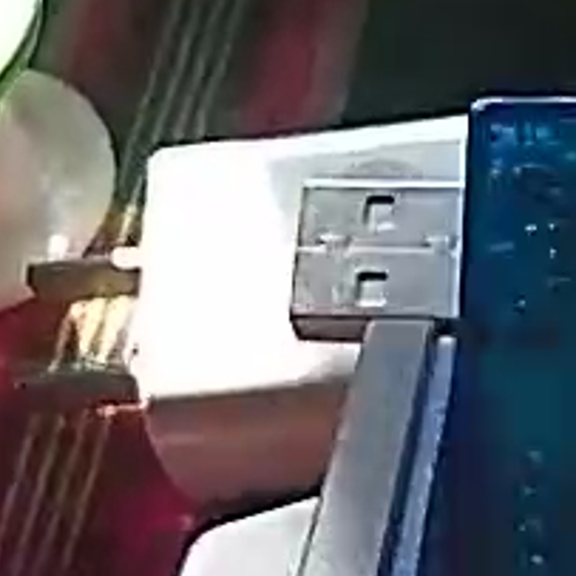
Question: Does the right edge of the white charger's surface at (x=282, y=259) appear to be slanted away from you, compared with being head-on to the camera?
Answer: No

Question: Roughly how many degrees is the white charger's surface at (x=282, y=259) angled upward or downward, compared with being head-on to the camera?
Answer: 33 deg upward

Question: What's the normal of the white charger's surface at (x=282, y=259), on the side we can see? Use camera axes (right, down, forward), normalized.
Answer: x=-0.24, y=-0.52, z=-0.82

